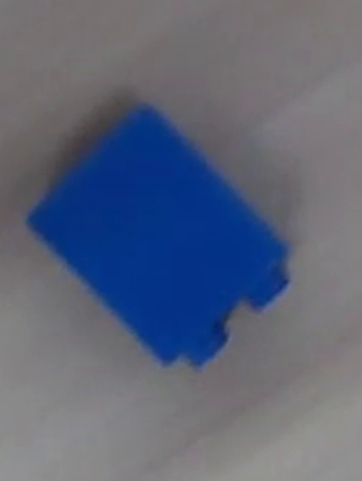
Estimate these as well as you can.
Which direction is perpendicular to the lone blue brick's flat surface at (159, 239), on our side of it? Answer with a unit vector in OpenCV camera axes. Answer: (-0.04, 0.04, -1.00)
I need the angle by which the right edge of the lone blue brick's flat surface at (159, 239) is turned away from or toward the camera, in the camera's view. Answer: 4° toward
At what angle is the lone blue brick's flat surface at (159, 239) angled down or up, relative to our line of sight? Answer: 2° down
